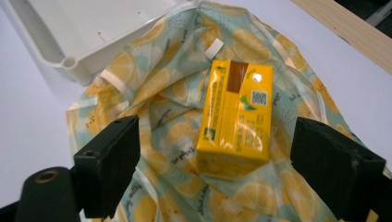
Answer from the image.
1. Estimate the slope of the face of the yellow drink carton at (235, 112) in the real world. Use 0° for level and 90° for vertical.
2°
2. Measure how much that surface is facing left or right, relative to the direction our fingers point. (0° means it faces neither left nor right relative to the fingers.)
0°
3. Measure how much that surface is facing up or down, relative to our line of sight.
up by 24°
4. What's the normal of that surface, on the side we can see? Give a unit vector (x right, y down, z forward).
(0.00, -0.40, -0.92)
